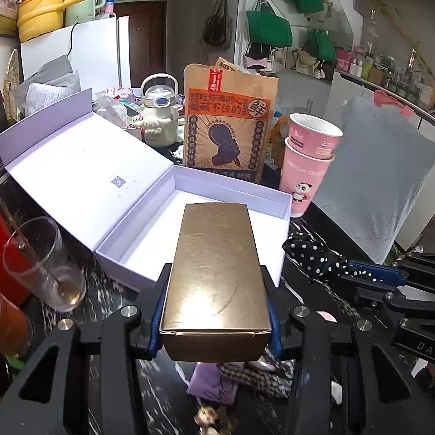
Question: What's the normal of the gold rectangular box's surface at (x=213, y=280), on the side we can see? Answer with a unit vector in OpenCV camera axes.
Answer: (0.02, -0.84, -0.55)

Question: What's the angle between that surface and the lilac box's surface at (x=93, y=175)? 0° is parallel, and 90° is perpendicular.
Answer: 33°.

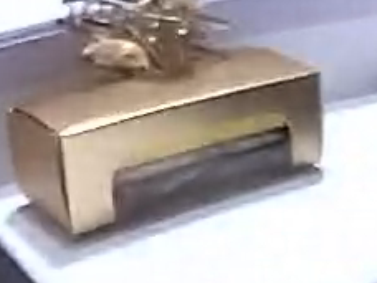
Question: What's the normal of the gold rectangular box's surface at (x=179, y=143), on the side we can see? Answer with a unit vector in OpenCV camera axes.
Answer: (0.50, 0.21, -0.84)

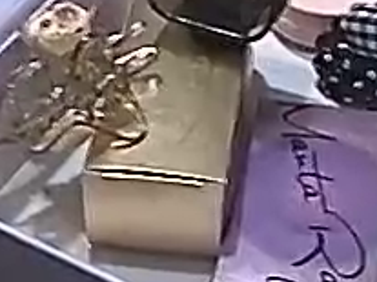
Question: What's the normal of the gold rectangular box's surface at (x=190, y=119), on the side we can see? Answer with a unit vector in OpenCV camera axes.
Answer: (0.06, -0.69, -0.72)

